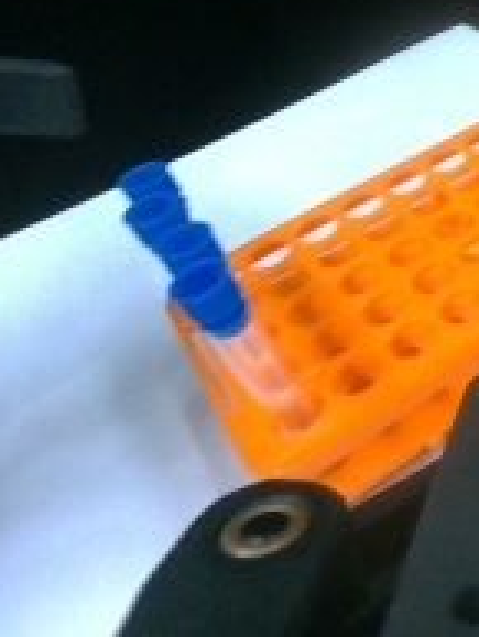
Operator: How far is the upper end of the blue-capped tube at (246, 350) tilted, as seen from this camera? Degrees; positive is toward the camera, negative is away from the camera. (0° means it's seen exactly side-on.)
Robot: 48
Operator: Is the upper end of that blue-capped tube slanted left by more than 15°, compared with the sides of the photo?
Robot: yep
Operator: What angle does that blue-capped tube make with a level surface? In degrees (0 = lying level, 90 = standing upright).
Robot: 83°
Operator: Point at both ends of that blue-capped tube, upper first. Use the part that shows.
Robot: (189, 268) and (302, 429)
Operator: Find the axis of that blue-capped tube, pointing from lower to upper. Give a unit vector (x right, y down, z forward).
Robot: [-0.38, -0.61, -0.70]
